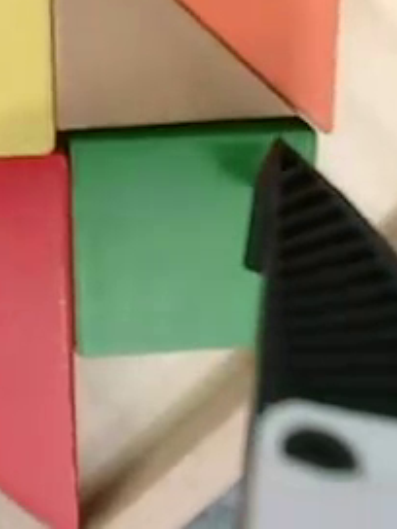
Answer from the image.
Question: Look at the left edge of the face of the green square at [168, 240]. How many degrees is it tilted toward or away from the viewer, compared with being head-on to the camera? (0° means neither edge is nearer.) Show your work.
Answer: Normal (right, down, forward): (0.16, 0.57, -0.81)
Result: 9 degrees toward the viewer

